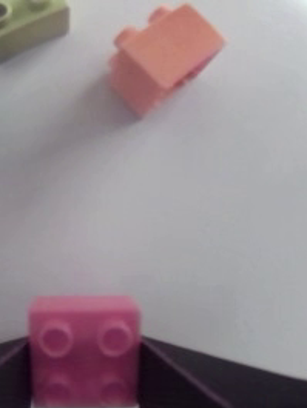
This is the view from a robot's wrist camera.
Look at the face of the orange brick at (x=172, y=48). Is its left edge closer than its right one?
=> yes
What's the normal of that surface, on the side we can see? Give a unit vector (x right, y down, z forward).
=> (0.25, -0.06, -0.97)
